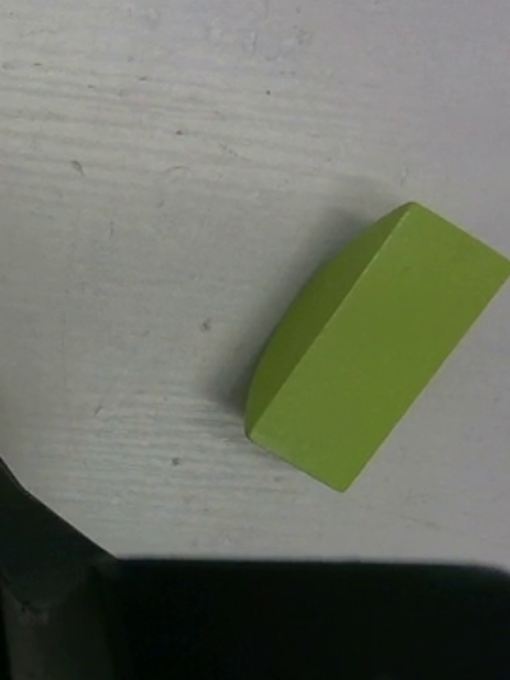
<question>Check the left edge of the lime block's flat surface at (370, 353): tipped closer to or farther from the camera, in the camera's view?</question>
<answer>closer</answer>
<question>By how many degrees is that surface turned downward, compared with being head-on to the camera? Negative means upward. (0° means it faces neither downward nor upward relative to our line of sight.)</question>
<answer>14</answer>
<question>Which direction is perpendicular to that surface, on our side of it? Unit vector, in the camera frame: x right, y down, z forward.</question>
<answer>x=0.38, y=0.20, z=-0.90</answer>
